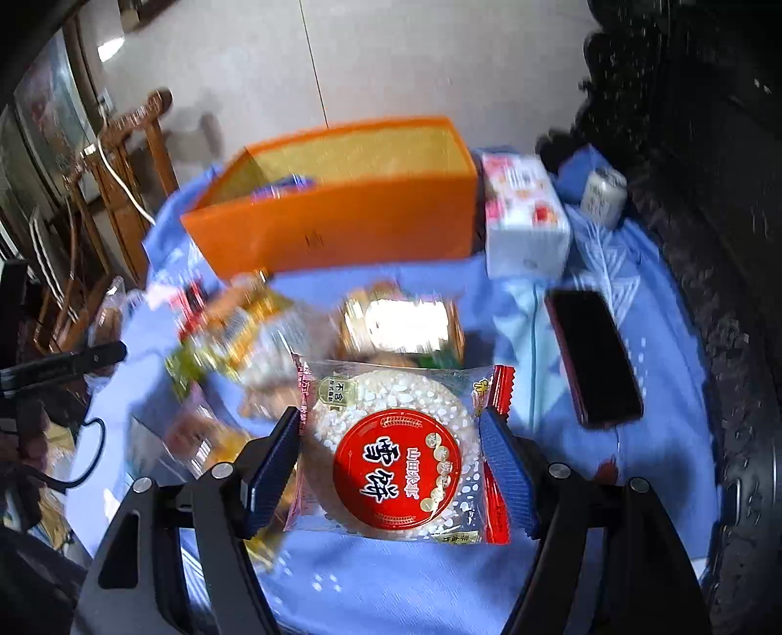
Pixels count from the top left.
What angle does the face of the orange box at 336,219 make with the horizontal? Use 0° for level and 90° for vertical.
89°
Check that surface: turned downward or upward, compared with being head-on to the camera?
down
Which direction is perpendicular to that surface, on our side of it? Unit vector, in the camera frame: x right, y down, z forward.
[-0.01, 0.82, -0.58]
